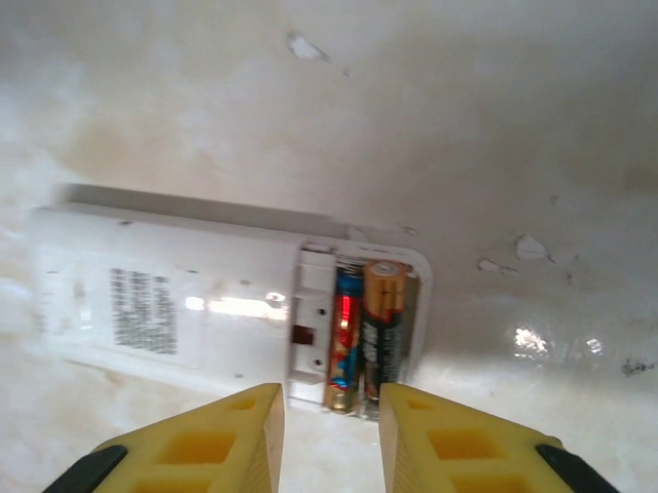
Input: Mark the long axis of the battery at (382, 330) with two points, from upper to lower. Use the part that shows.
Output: (385, 260) and (377, 404)
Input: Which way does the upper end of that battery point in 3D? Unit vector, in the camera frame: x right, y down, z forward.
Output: [0.01, -0.95, -0.31]
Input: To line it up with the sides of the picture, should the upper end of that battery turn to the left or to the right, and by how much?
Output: turn it 3° left
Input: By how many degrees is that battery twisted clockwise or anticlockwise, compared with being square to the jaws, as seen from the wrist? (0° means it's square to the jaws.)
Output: 1° clockwise
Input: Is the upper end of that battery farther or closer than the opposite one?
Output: closer
